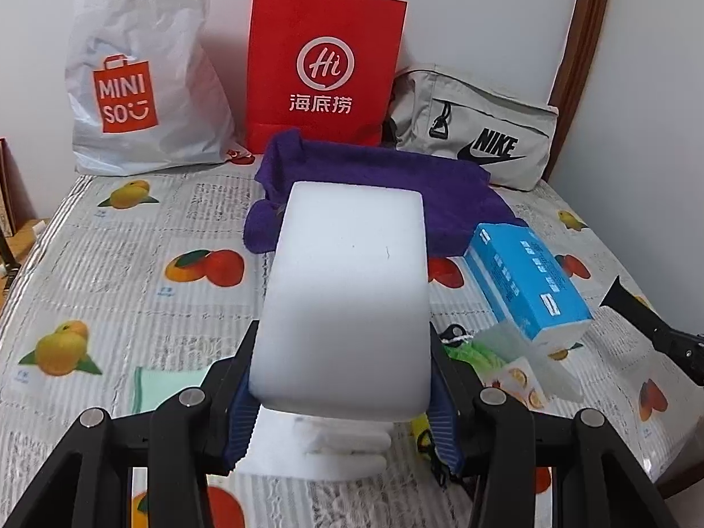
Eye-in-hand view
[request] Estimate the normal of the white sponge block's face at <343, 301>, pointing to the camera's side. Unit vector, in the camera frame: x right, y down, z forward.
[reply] [0.04, -0.54, -0.84]
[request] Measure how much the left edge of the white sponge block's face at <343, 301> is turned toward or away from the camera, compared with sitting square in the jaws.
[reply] 0°
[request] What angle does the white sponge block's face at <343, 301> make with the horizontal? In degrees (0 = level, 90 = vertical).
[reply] 16°
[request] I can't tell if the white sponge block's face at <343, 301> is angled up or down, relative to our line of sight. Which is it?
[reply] Up
